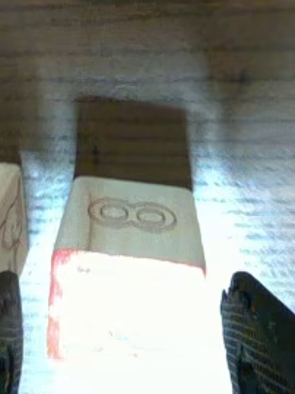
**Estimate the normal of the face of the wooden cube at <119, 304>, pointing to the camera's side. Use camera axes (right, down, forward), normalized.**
(0.02, 0.46, -0.89)

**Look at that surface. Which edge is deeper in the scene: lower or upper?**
The lower edge

